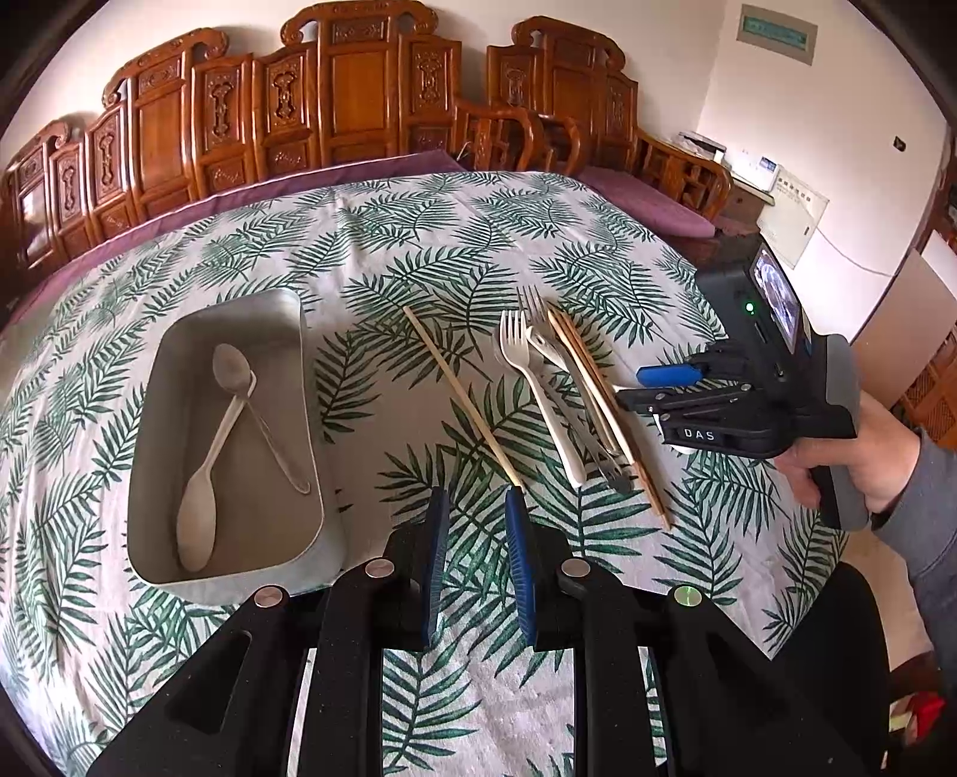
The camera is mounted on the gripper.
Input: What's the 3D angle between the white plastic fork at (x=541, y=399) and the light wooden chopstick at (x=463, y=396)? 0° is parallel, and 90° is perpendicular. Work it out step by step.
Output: Ends: upper (x=497, y=314); lower (x=583, y=486)
Axis, lower to upper (right, down, forward): x=-0.28, y=-0.74, z=0.61
Other ends: upper (x=405, y=305); lower (x=521, y=487)
Other axis, lower to upper: x=-0.47, y=-0.70, z=0.53
Result: 12 deg
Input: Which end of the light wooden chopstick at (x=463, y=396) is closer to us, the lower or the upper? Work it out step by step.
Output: Ends: lower (x=521, y=487); upper (x=405, y=305)
Axis, upper to lower (right, down, forward): x=0.47, y=0.70, z=-0.53
Result: lower
